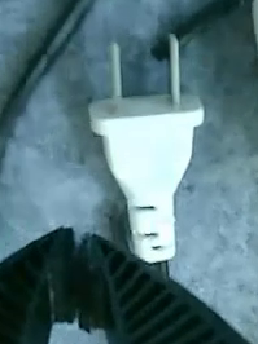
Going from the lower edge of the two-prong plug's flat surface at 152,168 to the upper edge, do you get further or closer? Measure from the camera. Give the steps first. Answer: Normal (right, down, forward): x=0.10, y=0.49, z=-0.87
Result: closer
